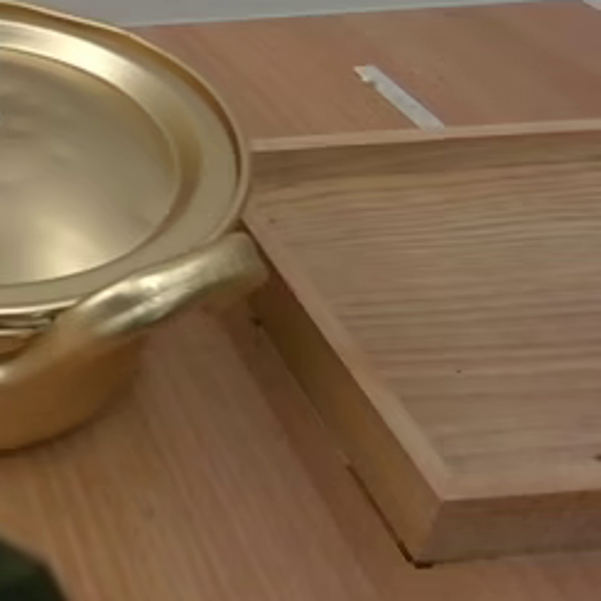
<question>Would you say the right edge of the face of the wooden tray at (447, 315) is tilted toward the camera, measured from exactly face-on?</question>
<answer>no</answer>
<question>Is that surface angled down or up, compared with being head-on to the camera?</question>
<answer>up</answer>
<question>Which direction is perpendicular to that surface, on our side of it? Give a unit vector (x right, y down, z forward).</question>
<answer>[0.23, -0.75, -0.62]</answer>
